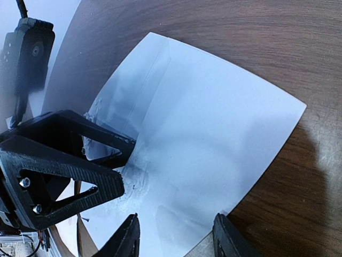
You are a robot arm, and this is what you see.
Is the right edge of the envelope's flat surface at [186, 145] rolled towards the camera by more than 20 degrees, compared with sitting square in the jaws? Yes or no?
Yes.

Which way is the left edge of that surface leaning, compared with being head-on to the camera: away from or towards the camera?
Away.

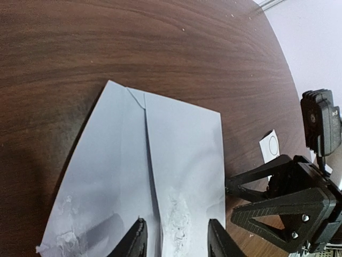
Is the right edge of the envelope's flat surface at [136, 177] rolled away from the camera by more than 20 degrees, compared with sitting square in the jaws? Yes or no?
Yes.

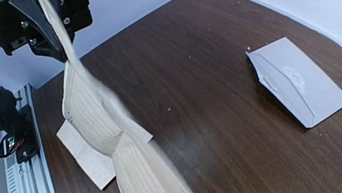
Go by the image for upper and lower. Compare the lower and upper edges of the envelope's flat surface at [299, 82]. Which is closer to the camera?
Lower.

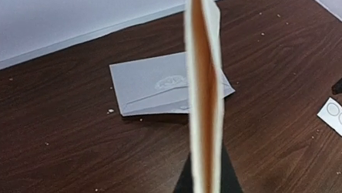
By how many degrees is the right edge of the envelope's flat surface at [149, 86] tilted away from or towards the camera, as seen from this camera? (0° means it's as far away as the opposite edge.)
Away by 3 degrees.

